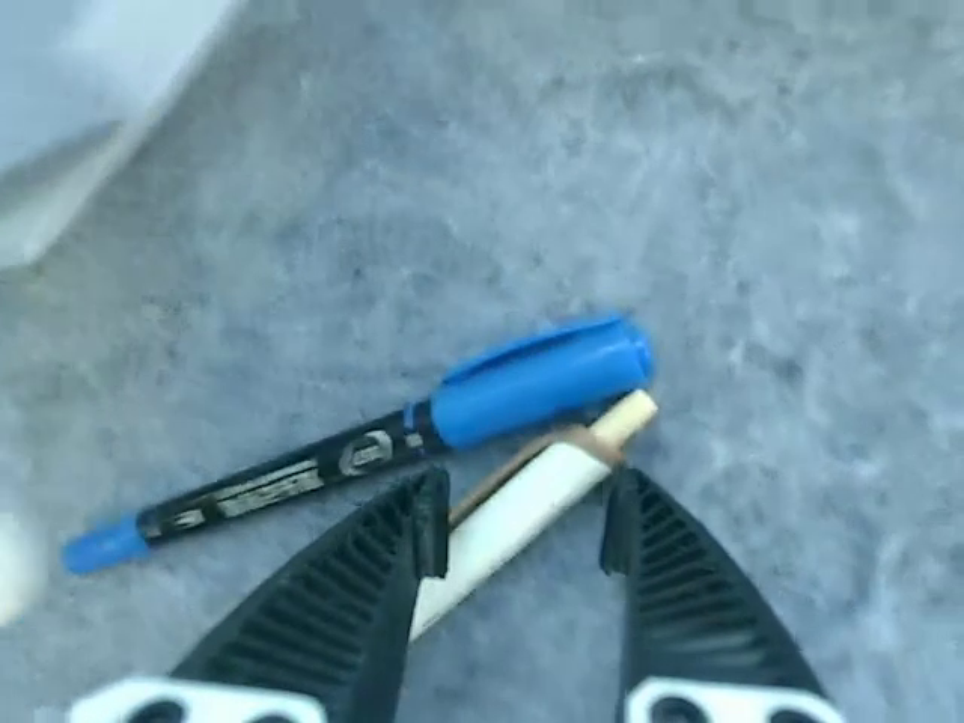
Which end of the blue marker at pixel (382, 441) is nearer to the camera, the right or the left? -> Right
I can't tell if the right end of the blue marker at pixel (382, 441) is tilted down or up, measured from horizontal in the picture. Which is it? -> Up
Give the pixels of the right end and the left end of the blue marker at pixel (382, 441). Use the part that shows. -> (646, 337) and (64, 565)
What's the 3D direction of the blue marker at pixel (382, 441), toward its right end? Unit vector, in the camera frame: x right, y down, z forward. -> x=0.86, y=-0.36, z=-0.35
